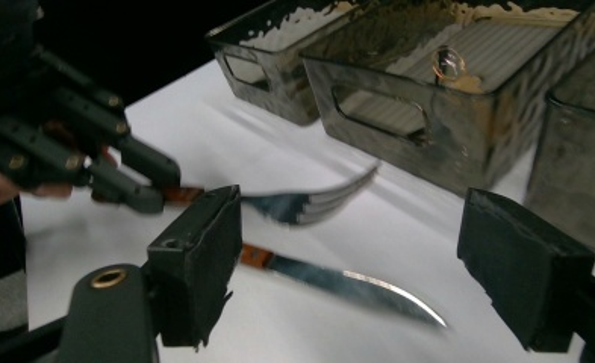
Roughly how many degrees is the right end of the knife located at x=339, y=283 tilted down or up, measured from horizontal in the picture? down by 17 degrees
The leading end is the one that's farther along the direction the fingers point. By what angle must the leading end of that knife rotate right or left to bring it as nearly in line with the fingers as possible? turn it right by 61 degrees
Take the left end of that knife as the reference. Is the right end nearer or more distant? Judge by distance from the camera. nearer
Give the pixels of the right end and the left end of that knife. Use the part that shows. x=447, y=316 and x=239, y=252
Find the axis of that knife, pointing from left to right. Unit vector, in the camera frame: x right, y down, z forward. x=0.85, y=0.14, z=-0.50
